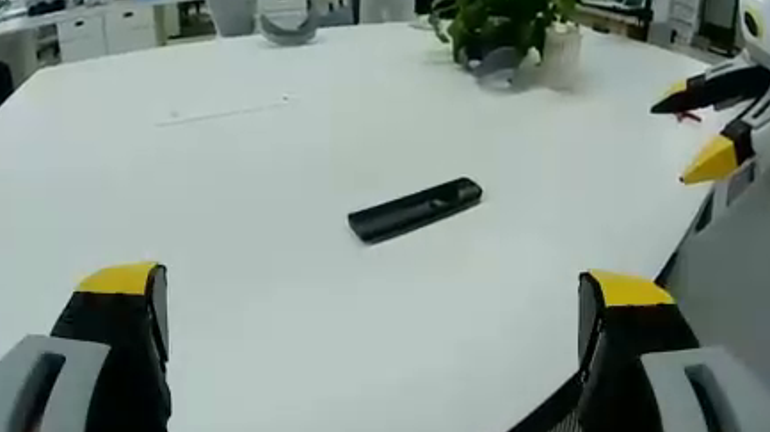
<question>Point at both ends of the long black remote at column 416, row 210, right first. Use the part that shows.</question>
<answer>column 480, row 186 and column 352, row 232</answer>
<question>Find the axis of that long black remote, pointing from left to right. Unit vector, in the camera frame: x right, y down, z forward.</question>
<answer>x=0.88, y=-0.29, z=0.38</answer>
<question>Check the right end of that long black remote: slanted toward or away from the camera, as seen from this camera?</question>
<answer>Away from the camera</answer>
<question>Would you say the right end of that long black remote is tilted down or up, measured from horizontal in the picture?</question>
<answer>Up</answer>
